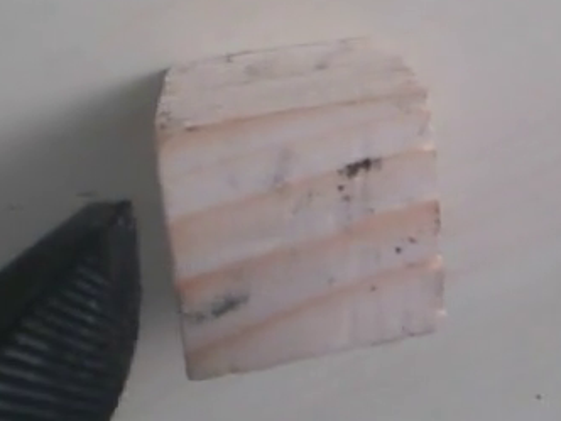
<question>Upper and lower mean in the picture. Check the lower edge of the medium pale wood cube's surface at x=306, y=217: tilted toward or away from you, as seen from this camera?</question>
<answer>Away</answer>
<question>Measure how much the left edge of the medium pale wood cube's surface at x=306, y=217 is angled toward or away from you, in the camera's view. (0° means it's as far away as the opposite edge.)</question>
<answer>7° toward</answer>
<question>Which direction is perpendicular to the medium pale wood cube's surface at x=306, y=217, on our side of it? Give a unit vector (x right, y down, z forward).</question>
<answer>x=0.08, y=0.40, z=-0.91</answer>
